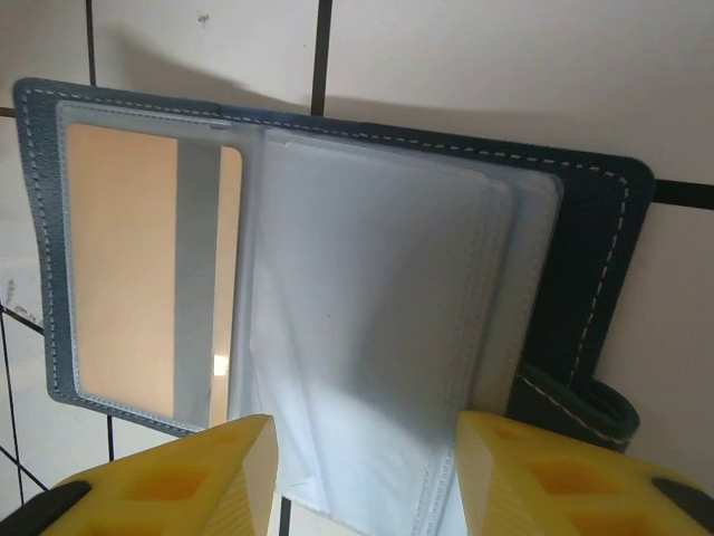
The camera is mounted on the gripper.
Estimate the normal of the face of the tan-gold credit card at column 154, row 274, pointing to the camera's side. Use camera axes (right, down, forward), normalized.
[-0.32, 0.23, -0.92]
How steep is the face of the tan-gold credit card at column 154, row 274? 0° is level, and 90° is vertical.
13°
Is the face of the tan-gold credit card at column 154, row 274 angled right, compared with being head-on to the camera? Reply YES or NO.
NO
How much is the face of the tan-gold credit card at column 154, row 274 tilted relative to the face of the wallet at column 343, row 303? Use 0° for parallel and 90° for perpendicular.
7°
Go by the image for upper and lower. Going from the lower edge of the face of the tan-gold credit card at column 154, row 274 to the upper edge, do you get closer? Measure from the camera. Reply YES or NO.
YES
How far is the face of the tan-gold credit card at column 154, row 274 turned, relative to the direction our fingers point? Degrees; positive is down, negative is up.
-12
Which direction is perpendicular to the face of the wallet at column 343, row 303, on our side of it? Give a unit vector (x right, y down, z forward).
[-0.43, 0.20, -0.88]
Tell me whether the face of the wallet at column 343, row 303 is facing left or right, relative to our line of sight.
Left
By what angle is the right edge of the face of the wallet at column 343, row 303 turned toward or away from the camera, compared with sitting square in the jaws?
25° toward
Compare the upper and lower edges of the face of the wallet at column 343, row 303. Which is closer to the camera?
Upper
